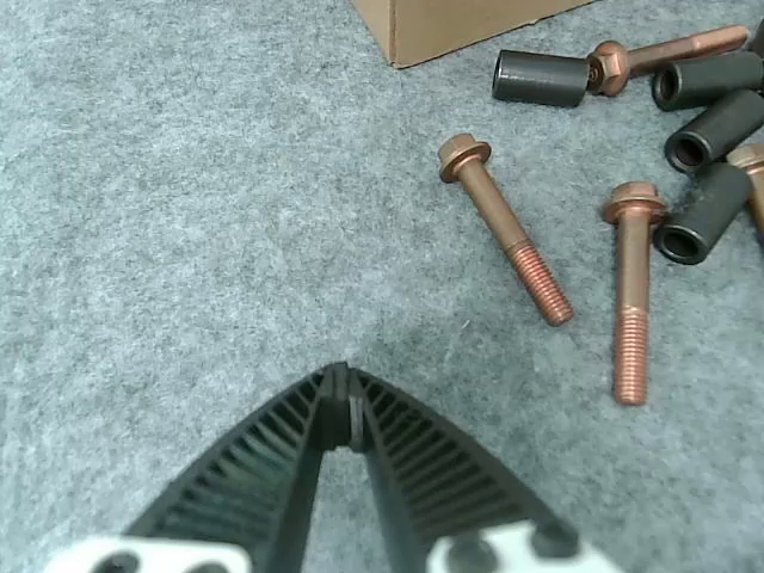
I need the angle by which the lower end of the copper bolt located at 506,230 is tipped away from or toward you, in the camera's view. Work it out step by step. Ends: lower 564,322; upper 450,138
Axis, upper to lower (right, down, forward): x=0.44, y=0.85, z=-0.30
Result: 17° toward
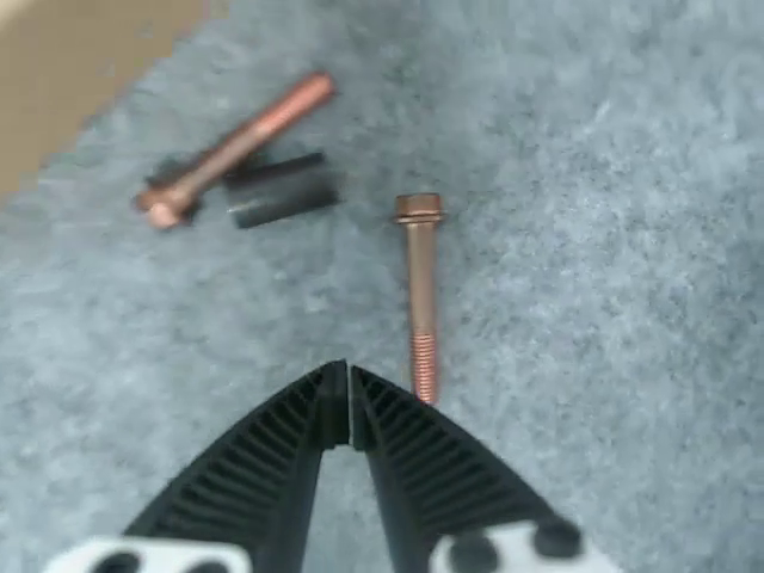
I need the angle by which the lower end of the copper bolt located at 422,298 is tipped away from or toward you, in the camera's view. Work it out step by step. Ends: lower 424,404; upper 421,193
Axis, upper to lower (right, down, forward): x=0.03, y=0.99, z=0.16
Result: 11° away
